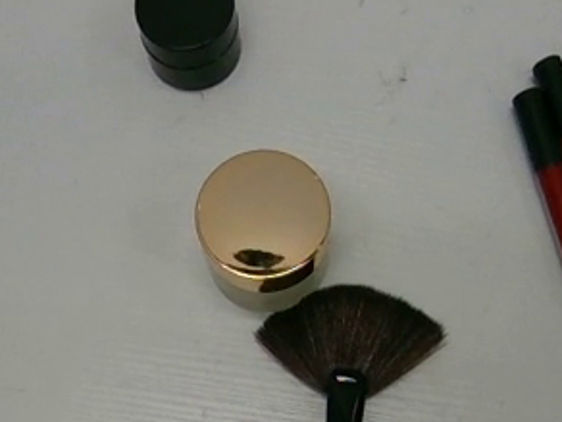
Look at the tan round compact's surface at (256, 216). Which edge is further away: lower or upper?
the upper edge
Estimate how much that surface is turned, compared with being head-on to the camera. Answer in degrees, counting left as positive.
4
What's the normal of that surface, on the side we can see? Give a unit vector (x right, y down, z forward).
(-0.03, -0.39, -0.92)
